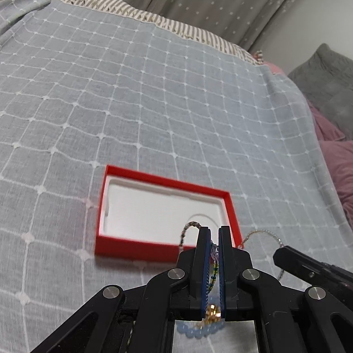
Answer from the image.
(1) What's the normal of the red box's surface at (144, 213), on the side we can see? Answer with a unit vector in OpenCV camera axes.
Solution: (0.42, -0.55, -0.72)
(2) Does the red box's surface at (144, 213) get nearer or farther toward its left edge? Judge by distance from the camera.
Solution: Nearer.
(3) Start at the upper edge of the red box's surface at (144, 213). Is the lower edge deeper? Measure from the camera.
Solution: No.
